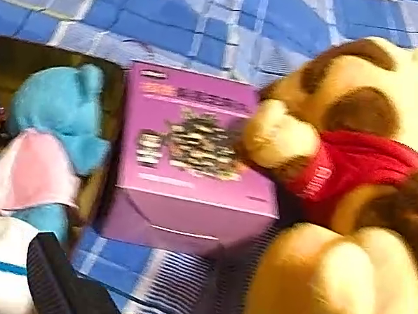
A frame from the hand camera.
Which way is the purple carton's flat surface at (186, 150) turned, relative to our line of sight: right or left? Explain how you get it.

Normal (right, down, forward): [0.33, -0.63, -0.70]
Result: Right.

